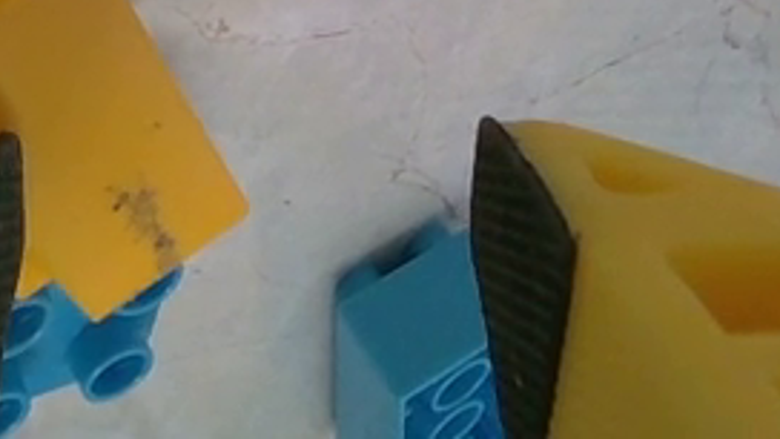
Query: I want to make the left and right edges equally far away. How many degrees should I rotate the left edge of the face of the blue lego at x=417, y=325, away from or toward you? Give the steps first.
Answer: Normal (right, down, forward): x=-0.02, y=-0.50, z=-0.86
Result: 0 degrees
